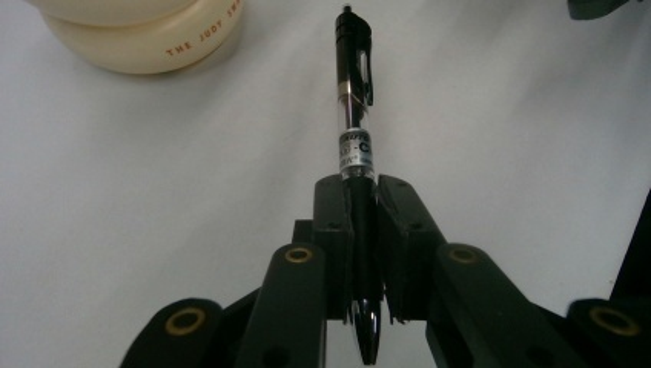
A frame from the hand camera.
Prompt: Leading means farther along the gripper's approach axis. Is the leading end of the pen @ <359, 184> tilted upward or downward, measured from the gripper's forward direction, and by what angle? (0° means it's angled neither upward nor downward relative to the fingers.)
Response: up by 51°

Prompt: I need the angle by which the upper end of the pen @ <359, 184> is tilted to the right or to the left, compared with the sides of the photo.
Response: left by 3°

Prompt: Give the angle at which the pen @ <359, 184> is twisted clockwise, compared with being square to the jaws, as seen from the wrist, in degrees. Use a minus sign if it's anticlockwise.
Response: -1

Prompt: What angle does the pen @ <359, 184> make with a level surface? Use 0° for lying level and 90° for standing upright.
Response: 2°

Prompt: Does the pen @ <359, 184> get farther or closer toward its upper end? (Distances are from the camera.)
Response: farther

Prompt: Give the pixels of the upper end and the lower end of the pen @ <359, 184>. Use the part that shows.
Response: <349, 6> and <368, 364>

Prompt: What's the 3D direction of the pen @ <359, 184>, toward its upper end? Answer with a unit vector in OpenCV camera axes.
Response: (-0.01, -0.93, 0.36)

